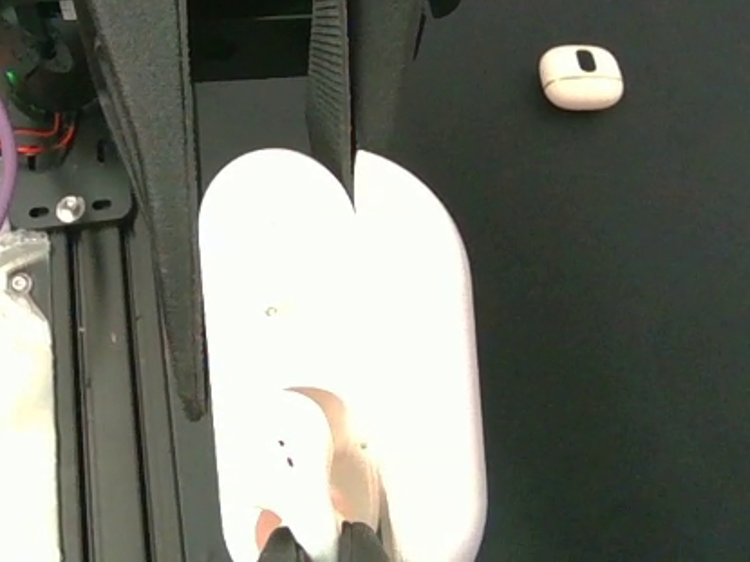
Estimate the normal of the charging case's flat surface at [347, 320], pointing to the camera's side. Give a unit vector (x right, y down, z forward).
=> (-0.04, -0.02, -1.00)
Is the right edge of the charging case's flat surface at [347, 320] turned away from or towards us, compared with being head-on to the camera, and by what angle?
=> 4 degrees towards
